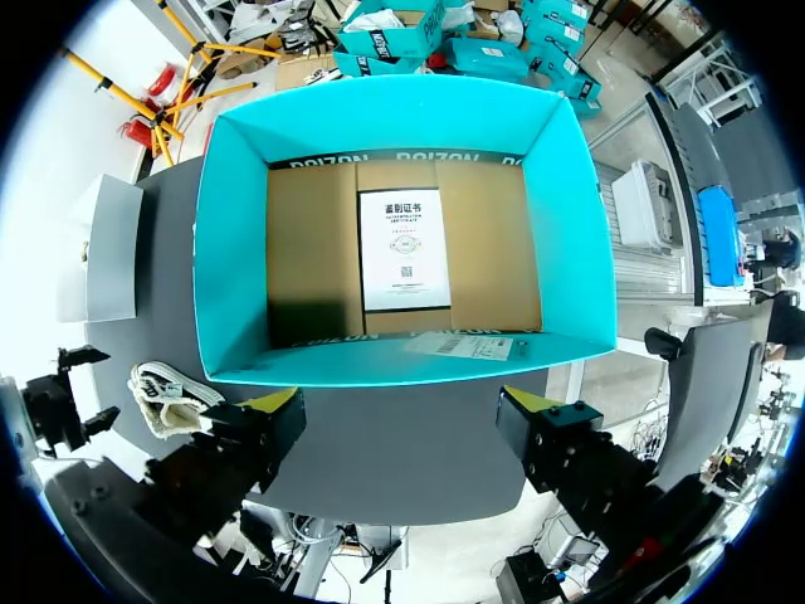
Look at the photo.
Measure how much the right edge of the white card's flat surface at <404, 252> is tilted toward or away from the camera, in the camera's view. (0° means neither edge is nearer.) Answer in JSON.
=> {"direction": "away", "degrees": 1}
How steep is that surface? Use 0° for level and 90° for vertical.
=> 0°.
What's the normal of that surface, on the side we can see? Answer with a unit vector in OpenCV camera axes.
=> (0.00, 0.03, -1.00)
